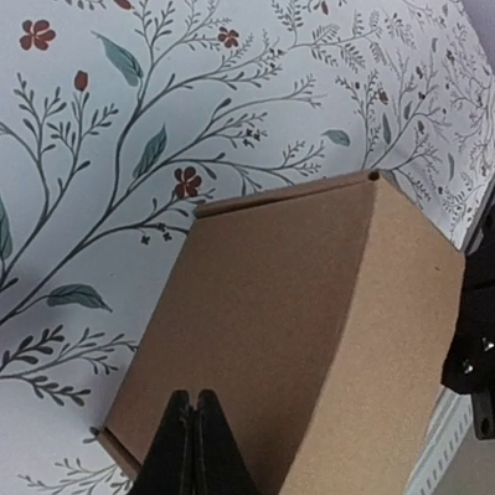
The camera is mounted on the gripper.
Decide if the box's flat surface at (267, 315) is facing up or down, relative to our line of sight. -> Up.
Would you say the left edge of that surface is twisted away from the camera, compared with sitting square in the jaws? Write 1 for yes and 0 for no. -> 1
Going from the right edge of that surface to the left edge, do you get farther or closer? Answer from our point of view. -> Farther.
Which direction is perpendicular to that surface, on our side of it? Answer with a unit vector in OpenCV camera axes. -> [-0.71, -0.45, -0.55]
